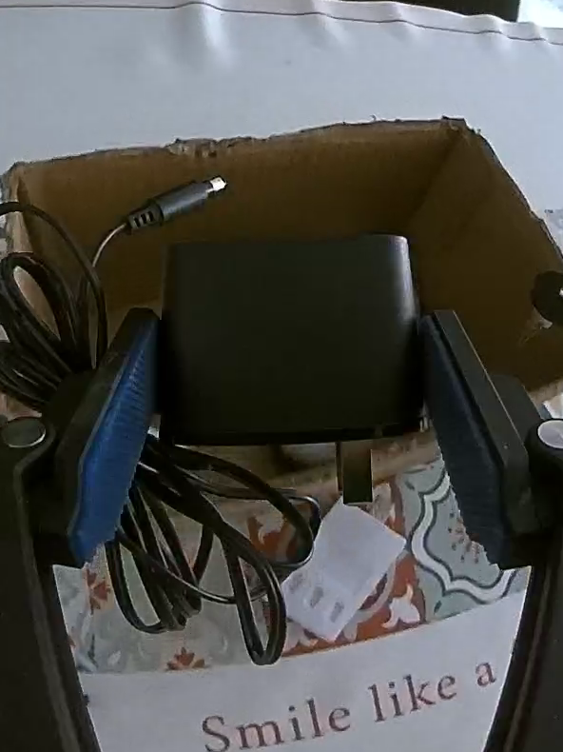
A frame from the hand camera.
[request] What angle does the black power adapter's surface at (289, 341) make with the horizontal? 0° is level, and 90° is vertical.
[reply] 21 degrees.
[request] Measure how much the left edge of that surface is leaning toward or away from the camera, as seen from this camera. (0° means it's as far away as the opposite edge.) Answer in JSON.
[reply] {"direction": "toward", "degrees": 2}
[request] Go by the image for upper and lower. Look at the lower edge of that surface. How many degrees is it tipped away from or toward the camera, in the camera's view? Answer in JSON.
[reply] {"direction": "toward", "degrees": 4}
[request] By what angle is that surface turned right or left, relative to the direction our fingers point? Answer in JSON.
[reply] {"direction": "right", "degrees": 2}
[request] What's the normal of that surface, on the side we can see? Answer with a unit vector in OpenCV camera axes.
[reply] x=0.03, y=-0.01, z=-1.00
